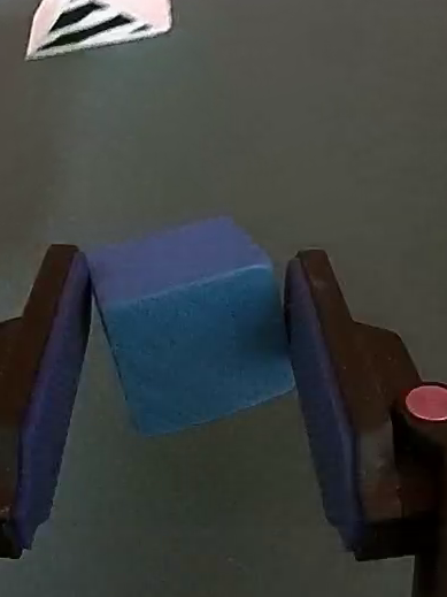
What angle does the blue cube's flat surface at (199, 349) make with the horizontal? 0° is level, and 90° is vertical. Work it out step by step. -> Normal (right, down, forward): x=0.20, y=0.51, z=-0.83
Up: x=-0.16, y=-0.50, z=-0.85
Result: 65 degrees
